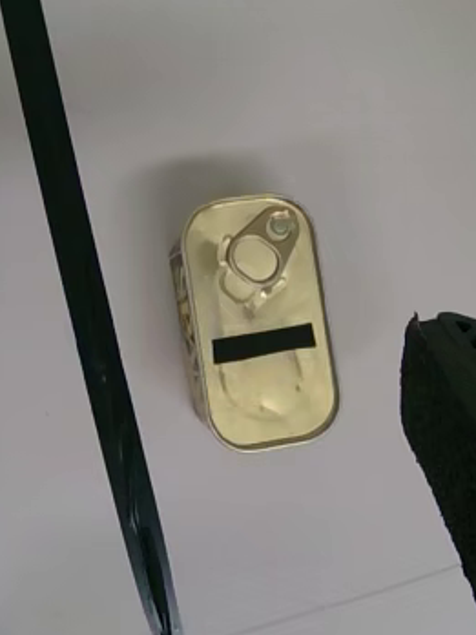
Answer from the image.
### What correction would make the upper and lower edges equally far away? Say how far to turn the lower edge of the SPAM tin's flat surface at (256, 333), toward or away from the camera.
Turn it 1 degree away from the camera.

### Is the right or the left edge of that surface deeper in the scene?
The right edge.

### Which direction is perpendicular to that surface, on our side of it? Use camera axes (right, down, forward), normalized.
[0.22, -0.04, -0.98]

